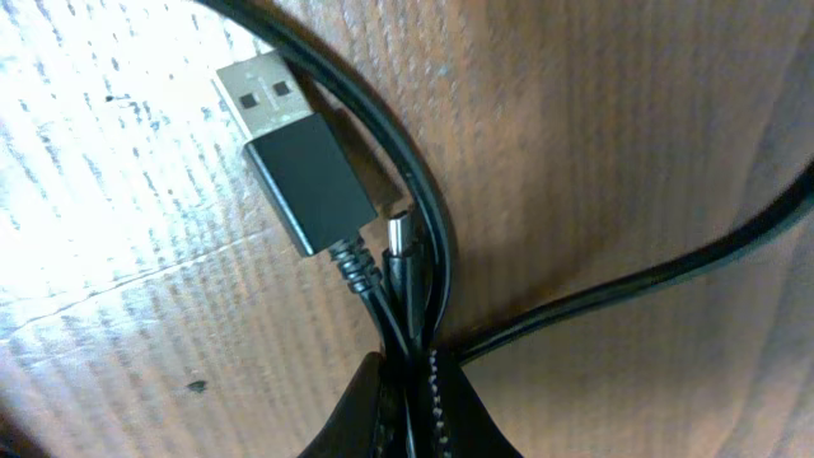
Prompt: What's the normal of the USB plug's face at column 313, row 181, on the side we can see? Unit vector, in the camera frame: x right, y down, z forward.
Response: [0.34, 0.02, -0.94]

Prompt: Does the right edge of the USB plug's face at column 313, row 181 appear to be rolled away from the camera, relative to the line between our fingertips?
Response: Yes

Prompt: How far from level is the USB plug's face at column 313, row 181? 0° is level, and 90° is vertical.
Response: 27°

